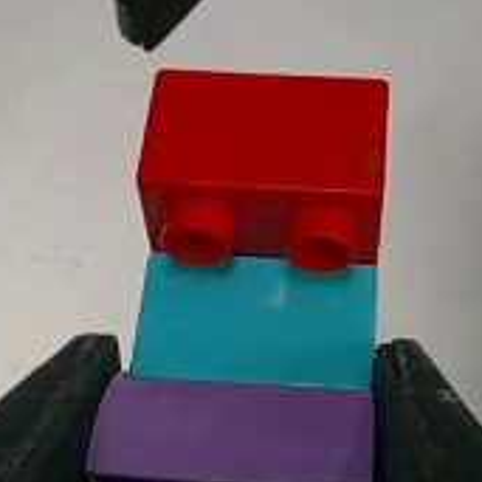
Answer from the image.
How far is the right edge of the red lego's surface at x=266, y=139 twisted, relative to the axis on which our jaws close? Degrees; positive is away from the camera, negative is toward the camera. -2
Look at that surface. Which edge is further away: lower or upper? upper
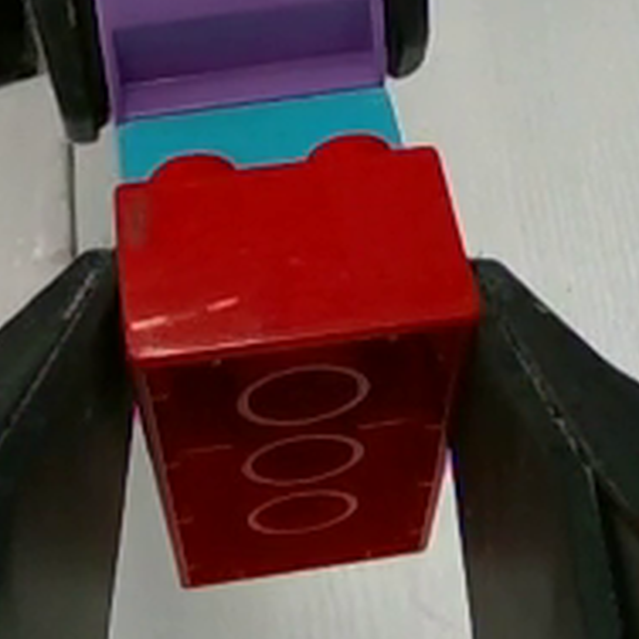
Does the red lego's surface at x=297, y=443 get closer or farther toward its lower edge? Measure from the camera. farther
